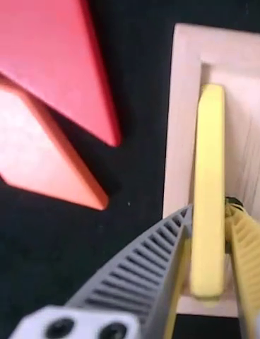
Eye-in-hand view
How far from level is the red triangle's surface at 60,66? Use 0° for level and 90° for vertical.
1°
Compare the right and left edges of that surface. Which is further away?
left
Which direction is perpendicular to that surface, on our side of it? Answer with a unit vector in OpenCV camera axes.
[-0.25, 0.39, -0.88]
